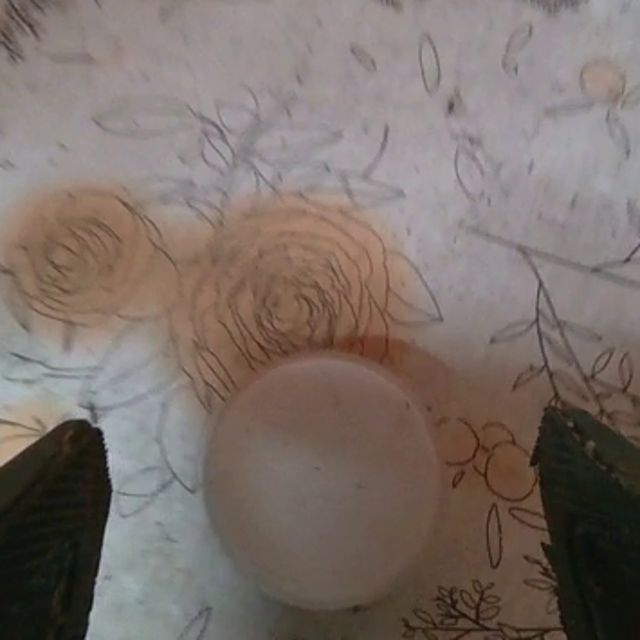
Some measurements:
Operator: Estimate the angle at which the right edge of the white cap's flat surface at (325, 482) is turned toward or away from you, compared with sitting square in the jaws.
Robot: 6 deg toward
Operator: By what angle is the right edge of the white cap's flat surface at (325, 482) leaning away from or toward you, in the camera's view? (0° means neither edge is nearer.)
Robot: 5 deg toward
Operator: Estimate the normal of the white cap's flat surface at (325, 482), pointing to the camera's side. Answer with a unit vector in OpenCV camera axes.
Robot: [-0.10, -0.16, -0.98]
